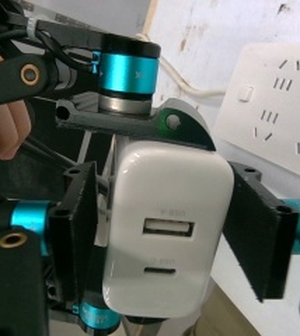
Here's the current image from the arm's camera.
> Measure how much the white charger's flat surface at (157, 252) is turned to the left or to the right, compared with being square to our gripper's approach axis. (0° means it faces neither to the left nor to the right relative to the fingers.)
1° to the right
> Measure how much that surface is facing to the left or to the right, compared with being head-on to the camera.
7° to the right
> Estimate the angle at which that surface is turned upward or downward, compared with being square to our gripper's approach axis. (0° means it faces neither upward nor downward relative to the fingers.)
1° downward
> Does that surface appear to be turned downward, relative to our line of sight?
yes
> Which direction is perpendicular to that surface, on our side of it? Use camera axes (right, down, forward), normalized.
x=0.09, y=0.32, z=-0.94
